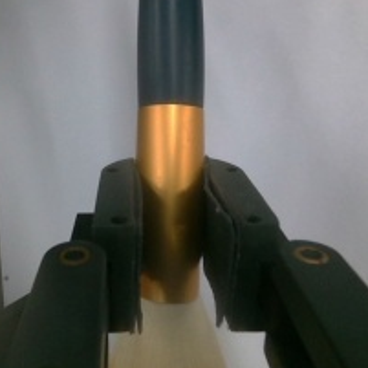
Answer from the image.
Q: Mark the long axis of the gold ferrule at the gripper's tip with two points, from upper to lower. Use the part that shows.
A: [171, 105] and [172, 302]
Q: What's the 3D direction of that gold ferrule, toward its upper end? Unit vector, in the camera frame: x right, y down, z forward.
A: x=0.00, y=-1.00, z=-0.07
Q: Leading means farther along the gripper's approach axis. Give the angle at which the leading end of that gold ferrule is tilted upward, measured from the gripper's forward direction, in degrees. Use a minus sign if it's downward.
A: 74
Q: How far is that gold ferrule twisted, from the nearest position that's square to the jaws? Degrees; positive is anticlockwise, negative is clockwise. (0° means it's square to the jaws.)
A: 1
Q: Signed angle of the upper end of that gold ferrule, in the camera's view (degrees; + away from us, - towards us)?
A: -7
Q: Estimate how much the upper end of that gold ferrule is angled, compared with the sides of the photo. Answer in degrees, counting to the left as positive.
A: 0
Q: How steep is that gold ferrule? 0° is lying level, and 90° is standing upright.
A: 20 degrees.
